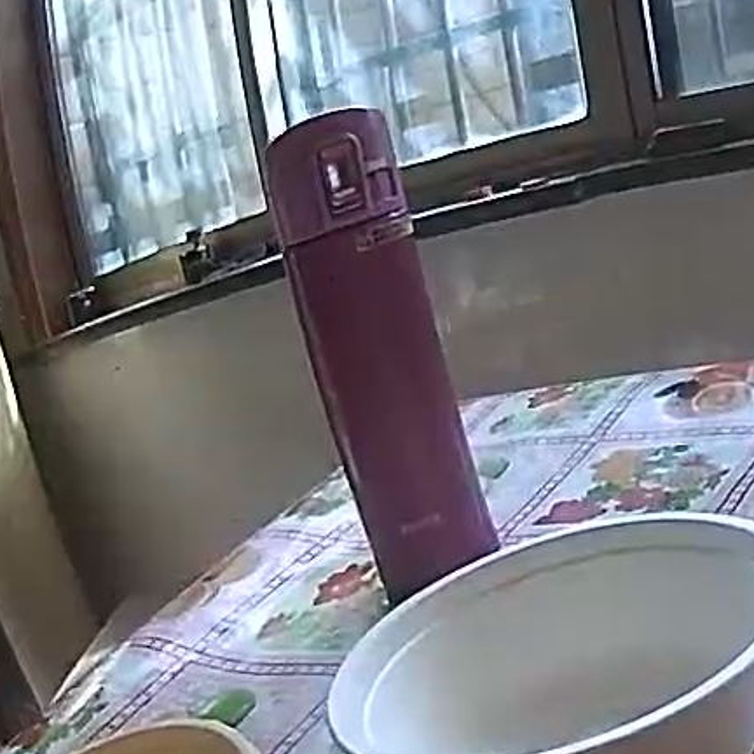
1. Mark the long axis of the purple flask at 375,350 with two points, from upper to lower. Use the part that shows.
323,114 and 446,583
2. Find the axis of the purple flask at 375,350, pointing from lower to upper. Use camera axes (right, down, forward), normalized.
x=-0.29, y=-0.93, z=-0.21
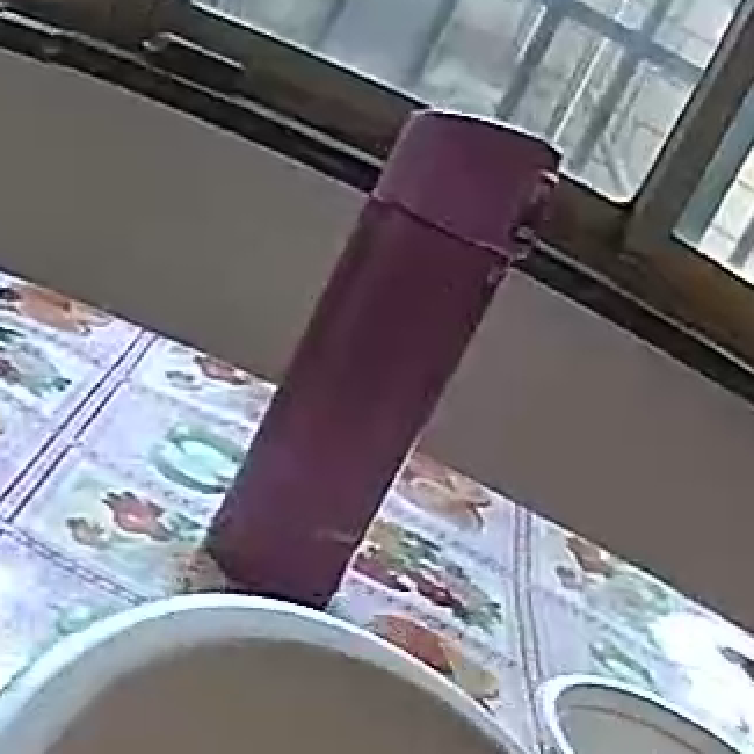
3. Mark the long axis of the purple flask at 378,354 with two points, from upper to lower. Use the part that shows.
494,114 and 261,597
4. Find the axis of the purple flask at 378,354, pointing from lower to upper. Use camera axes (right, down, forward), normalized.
x=0.43, y=-0.88, z=-0.22
